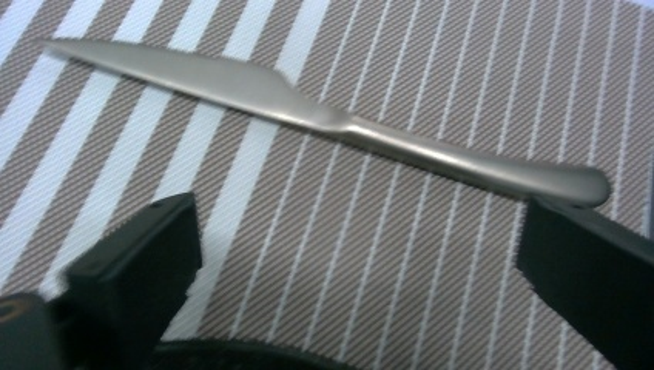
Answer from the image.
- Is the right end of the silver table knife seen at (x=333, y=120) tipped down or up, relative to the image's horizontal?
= down
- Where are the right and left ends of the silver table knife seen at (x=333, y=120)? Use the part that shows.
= (x=602, y=208) and (x=45, y=27)
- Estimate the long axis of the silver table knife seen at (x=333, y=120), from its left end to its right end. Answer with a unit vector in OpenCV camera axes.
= [0.95, 0.31, -0.02]
